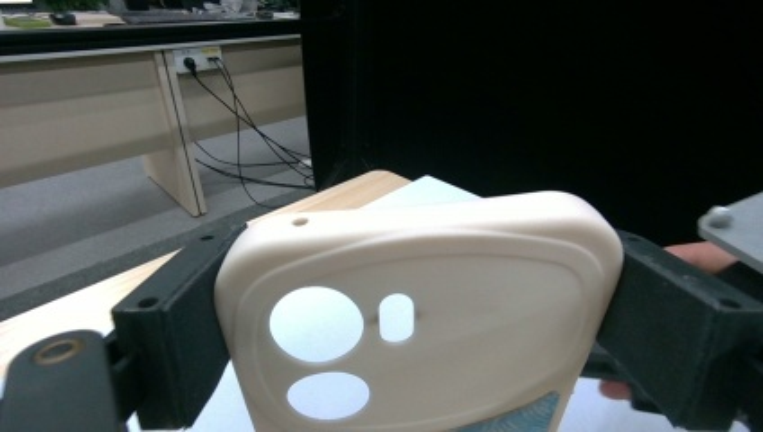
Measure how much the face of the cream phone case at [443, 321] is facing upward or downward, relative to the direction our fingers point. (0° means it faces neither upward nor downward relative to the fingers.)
4° downward.
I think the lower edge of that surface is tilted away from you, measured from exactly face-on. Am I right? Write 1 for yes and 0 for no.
1
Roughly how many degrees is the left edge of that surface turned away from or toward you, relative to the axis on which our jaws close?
4° toward me.
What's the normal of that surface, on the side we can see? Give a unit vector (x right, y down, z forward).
x=0.07, y=0.38, z=-0.92
